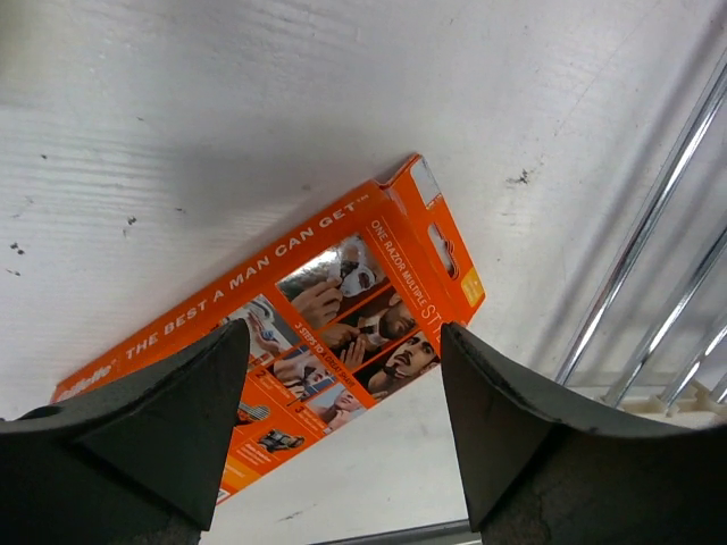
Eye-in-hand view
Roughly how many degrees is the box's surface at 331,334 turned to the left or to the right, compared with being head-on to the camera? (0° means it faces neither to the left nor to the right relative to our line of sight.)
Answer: 17° to the right
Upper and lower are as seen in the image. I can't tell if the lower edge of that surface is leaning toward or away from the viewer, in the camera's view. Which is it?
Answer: away from the viewer
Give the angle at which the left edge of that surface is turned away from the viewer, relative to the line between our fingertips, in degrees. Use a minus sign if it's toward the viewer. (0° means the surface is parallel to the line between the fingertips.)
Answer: -18
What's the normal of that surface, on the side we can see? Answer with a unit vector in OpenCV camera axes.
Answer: x=0.30, y=0.47, z=-0.83
